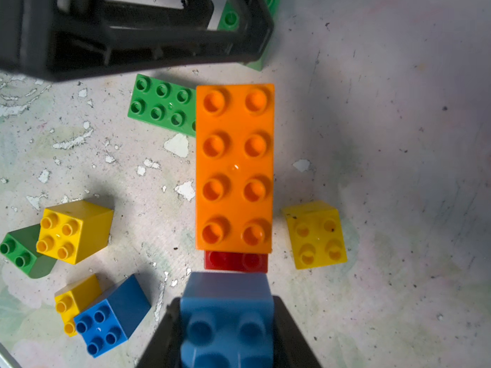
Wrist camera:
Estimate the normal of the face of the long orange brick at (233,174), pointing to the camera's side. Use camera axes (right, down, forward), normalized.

x=0.03, y=0.09, z=-0.99

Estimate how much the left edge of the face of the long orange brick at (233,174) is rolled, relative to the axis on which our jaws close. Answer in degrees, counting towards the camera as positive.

-4

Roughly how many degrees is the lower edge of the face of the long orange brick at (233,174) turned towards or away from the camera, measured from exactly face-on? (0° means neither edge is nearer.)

3 deg away from the camera

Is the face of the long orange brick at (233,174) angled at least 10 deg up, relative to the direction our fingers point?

yes

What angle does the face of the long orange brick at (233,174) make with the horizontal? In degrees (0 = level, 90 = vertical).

3 deg

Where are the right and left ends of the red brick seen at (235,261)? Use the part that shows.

(268,265) and (203,258)

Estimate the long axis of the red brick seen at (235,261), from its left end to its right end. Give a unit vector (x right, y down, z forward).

x=0.99, y=0.11, z=0.13

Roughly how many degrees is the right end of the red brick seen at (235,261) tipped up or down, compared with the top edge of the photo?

7 deg down

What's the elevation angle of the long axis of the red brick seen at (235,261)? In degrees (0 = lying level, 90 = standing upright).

8 deg

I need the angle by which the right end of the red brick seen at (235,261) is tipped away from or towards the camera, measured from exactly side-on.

7 deg away from the camera

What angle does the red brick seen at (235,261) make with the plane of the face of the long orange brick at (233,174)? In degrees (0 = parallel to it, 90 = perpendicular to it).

5 deg

